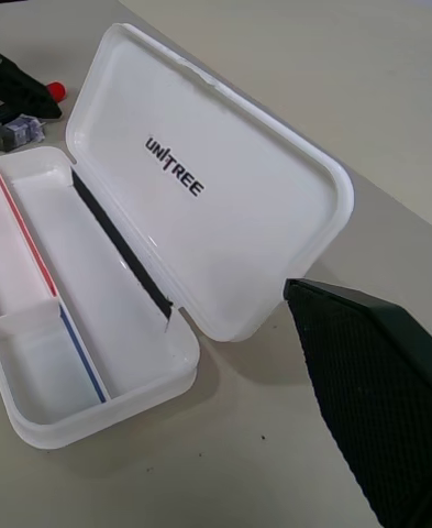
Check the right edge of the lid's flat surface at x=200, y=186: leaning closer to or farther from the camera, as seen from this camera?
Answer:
closer
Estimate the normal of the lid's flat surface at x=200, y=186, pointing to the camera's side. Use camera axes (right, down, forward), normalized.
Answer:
(-0.65, -0.07, -0.76)
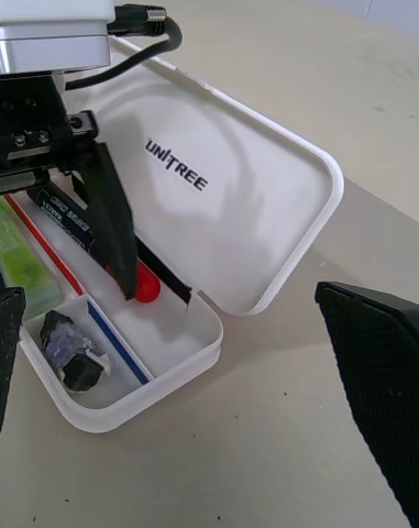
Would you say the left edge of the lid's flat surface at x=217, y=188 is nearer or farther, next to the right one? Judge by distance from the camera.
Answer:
farther
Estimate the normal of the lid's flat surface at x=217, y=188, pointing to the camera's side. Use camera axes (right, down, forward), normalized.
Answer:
(-0.58, -0.02, -0.81)
